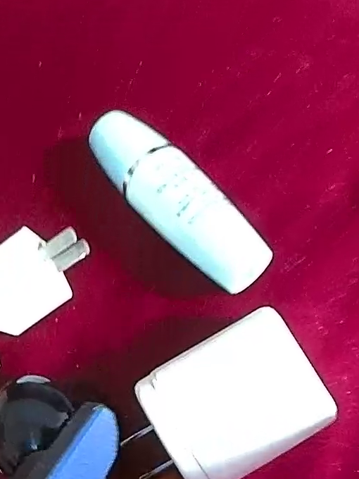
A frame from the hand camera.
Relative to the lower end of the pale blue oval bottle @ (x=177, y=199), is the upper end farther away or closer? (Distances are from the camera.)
farther away
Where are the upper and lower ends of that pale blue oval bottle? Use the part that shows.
(x=101, y=117) and (x=254, y=281)
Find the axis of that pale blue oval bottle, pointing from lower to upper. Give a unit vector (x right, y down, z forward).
x=-0.64, y=-0.70, z=0.31
